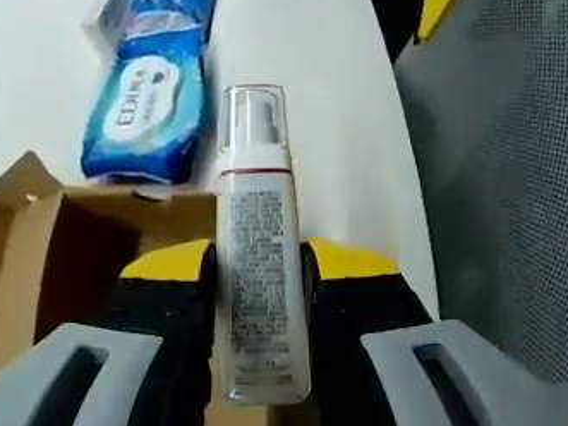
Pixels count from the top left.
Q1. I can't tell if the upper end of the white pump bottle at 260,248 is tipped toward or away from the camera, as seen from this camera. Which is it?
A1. away from the camera

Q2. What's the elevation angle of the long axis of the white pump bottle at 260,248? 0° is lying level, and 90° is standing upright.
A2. 2 deg

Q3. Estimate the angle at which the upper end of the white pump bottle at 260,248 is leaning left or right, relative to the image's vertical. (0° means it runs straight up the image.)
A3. 3 deg left

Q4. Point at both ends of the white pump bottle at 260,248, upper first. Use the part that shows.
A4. 252,85 and 269,406

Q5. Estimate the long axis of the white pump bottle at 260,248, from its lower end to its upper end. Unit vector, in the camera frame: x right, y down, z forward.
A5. [-0.08, -0.95, 0.31]

